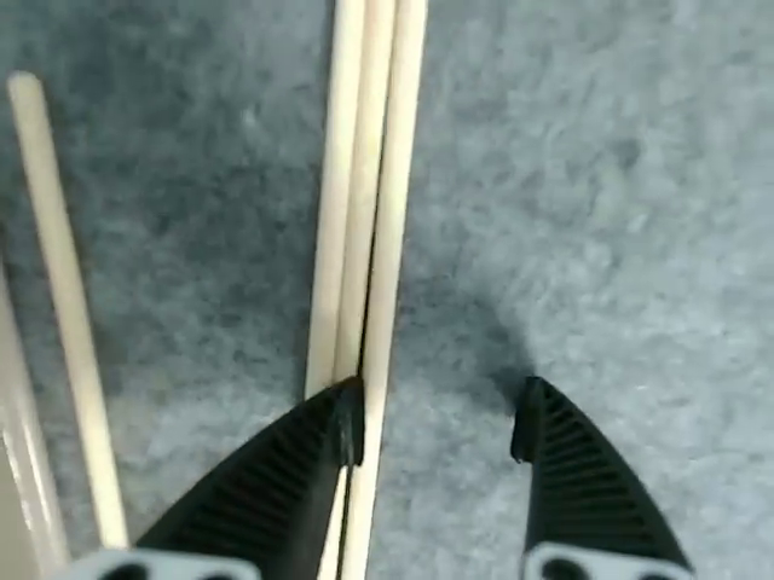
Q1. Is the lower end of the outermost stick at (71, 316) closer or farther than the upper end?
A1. farther

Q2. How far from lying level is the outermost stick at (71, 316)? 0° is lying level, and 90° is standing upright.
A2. 1 deg

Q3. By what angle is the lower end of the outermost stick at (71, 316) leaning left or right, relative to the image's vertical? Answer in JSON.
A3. {"direction": "right", "degrees": 11}

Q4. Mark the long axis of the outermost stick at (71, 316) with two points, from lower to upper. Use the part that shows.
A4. (118, 549) and (25, 73)

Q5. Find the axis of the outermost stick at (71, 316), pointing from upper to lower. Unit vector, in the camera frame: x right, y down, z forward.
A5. x=0.07, y=0.97, z=0.22

